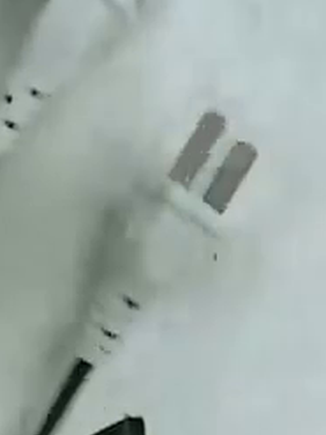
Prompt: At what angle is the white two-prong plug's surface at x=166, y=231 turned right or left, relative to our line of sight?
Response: 1° left

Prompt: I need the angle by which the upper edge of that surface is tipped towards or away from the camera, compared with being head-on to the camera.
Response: 2° towards

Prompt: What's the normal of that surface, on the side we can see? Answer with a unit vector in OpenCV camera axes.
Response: (-0.03, 0.02, -1.00)

